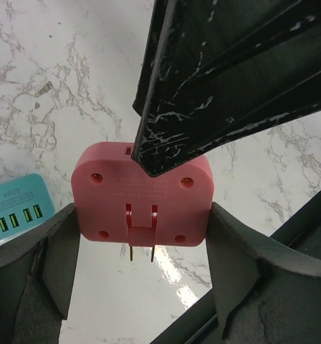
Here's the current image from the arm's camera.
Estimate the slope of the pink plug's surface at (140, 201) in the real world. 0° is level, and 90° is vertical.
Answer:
49 deg
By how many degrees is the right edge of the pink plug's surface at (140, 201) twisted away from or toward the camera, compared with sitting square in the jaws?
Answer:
Toward by 4 deg
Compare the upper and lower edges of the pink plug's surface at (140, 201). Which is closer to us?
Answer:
Upper
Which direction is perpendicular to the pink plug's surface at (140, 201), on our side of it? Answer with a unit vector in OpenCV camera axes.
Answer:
x=-0.03, y=0.52, z=-0.85
